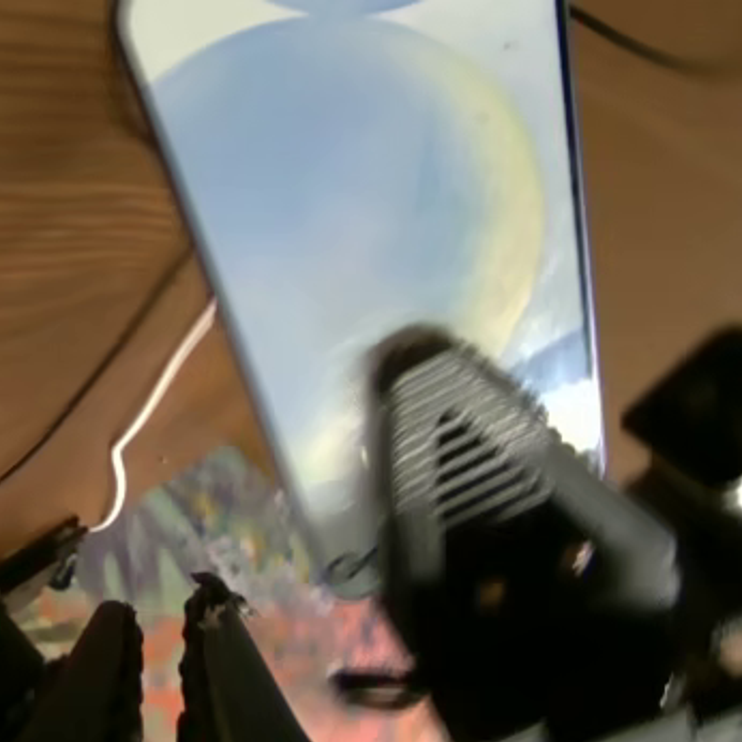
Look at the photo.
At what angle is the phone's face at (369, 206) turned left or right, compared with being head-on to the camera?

Right by 32 degrees

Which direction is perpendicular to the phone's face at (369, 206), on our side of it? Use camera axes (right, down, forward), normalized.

x=0.53, y=0.28, z=-0.80

